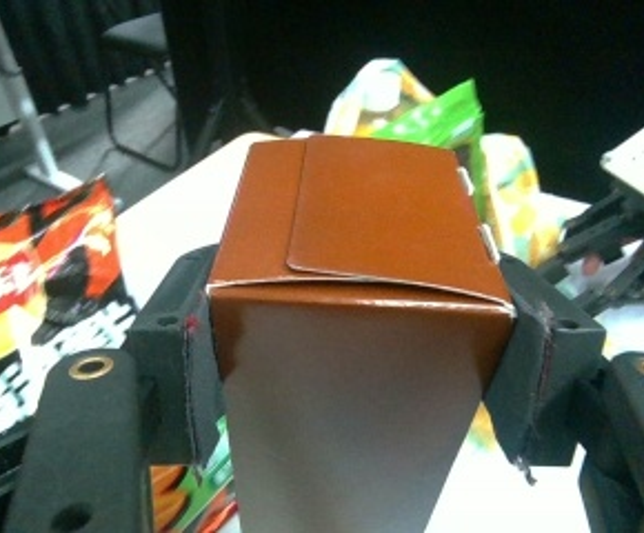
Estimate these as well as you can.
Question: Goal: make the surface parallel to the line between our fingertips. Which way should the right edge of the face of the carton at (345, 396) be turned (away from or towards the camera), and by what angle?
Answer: turn it away from the camera by 3 degrees

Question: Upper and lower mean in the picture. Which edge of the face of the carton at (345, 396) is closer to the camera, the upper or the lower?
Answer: the upper edge

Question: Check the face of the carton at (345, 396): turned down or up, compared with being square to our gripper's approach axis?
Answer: down

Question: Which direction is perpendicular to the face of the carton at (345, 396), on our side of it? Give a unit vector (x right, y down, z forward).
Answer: x=-0.02, y=0.58, z=-0.81

